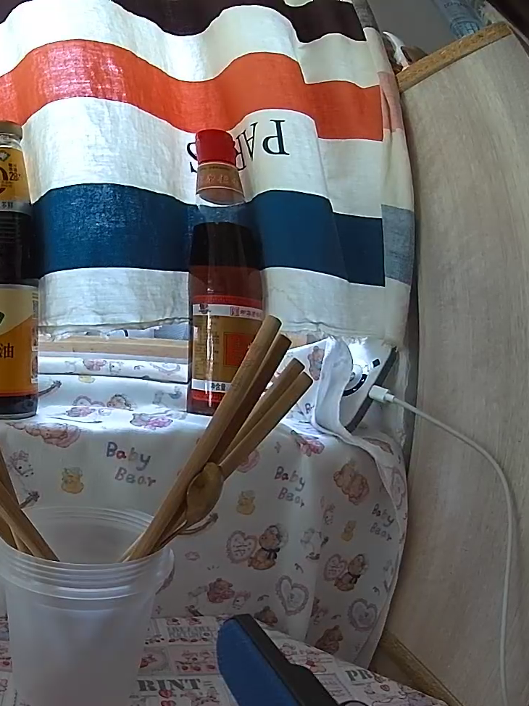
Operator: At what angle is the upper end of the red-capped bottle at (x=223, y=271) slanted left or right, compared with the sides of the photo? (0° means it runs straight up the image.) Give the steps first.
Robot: Ends: upper (x=220, y=129); lower (x=213, y=415)
Result: Right by 1°.
